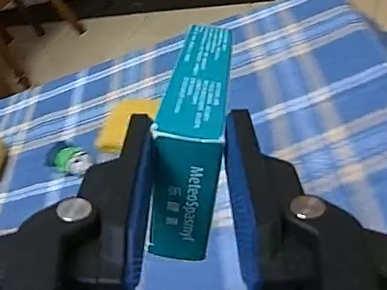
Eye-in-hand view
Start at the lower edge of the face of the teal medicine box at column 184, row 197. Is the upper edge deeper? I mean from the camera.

no

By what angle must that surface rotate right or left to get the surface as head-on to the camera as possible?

turn it right by 2°

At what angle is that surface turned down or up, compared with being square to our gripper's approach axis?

up by 3°

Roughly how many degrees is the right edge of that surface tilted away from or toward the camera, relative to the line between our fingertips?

toward the camera by 2°

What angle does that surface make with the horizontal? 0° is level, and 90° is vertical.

75°

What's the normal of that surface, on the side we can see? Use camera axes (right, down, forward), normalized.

x=-0.02, y=0.48, z=-0.88

